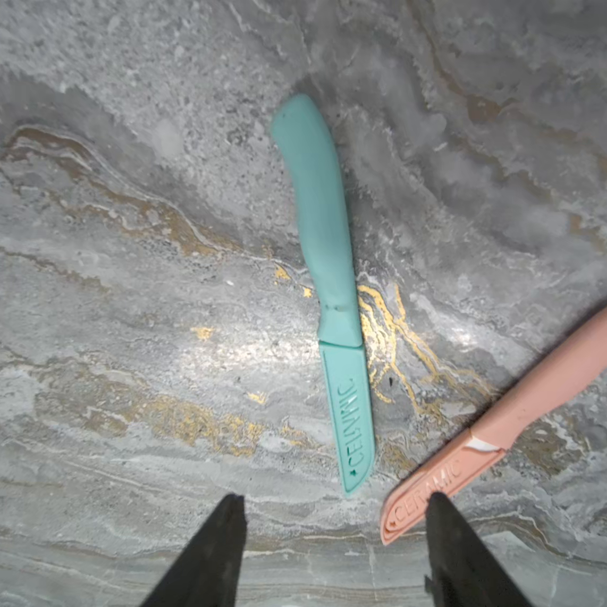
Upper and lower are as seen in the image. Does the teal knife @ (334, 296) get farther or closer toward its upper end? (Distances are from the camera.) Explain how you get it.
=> Ends: upper (304, 93); lower (363, 491)
Axis, lower to upper (right, down, forward): (-0.18, -0.90, -0.40)
Result: closer
